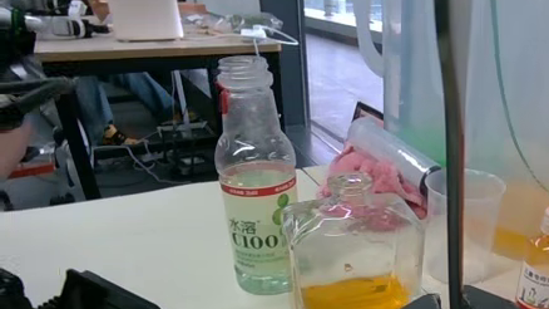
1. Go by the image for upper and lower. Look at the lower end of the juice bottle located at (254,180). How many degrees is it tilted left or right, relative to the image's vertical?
4° right
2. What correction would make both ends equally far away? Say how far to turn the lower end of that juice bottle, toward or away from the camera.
Turn it 10° toward the camera
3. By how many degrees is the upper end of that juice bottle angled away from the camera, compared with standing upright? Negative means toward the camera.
12
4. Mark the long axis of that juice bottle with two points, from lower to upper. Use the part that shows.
(262,294) and (247,56)
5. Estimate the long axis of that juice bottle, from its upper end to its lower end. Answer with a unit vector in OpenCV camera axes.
[0.02, 0.99, 0.12]
